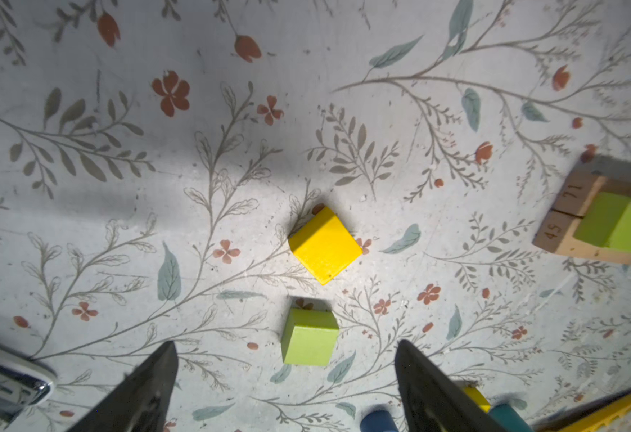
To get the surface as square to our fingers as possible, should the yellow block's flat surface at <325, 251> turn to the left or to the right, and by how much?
turn it to the left by 8 deg
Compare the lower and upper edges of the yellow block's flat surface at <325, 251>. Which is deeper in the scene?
the lower edge
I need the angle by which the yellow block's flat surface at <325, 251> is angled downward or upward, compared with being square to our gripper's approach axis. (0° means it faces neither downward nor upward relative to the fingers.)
upward by 6 deg
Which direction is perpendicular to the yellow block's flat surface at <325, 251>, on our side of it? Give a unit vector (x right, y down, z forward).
[0.26, 0.34, -0.90]
